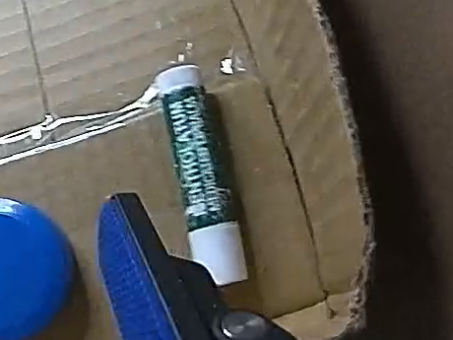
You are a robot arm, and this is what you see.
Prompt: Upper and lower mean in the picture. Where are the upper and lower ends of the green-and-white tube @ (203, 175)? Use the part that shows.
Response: (176, 66) and (225, 285)

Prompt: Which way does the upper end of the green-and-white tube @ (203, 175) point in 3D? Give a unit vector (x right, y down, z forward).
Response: x=-0.25, y=-0.95, z=0.18

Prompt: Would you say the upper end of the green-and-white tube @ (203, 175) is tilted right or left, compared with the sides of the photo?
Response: left

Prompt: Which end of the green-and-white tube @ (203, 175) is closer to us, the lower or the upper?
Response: lower

